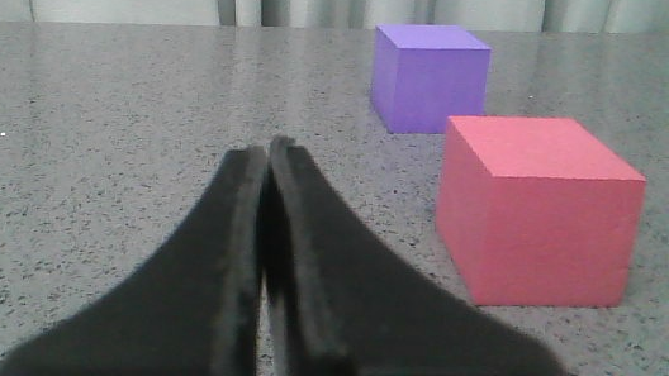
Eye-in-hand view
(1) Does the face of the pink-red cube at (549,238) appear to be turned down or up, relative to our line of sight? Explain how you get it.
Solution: Normal (right, down, forward): (0.06, 0.50, -0.87)
Result: Down
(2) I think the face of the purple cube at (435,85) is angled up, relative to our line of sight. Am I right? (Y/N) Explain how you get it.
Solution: Normal (right, down, forward): (0.16, 0.49, -0.86)
Result: N
